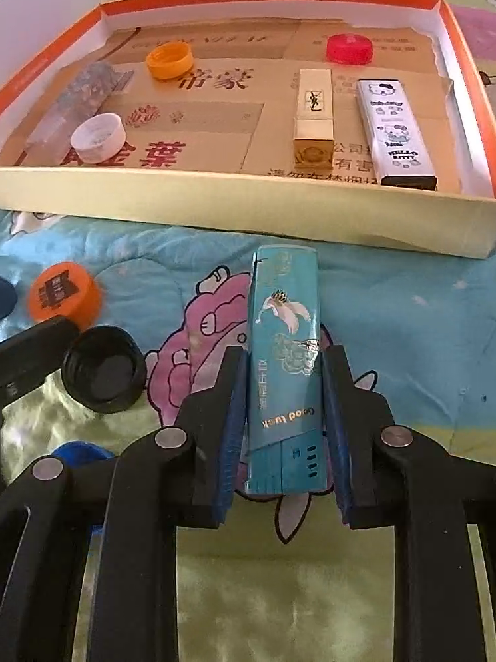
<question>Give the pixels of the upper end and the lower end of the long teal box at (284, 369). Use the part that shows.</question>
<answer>(281, 244) and (287, 493)</answer>
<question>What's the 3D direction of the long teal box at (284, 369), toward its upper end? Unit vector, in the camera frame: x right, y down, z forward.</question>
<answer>(0.01, -0.95, 0.31)</answer>
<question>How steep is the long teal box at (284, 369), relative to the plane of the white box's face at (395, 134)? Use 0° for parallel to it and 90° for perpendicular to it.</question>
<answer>5°</answer>
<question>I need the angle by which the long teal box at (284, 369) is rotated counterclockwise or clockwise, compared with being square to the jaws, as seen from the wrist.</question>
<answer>2° counterclockwise</answer>
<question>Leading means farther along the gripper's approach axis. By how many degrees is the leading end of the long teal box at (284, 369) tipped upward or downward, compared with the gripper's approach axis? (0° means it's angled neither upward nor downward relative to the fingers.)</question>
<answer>46° upward</answer>
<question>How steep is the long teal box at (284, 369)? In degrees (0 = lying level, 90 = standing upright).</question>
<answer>7°</answer>
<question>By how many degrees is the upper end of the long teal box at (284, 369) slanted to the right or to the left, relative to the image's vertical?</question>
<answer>1° to the left</answer>
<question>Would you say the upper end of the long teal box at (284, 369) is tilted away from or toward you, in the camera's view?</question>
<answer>away from me</answer>
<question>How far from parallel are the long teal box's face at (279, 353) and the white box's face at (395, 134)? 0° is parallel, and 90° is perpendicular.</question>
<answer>8°</answer>
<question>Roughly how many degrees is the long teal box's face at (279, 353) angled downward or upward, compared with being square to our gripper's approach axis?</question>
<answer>45° upward</answer>
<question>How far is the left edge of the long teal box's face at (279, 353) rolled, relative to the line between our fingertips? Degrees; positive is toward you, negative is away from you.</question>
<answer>3</answer>
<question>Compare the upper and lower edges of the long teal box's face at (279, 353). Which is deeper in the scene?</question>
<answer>the upper edge</answer>
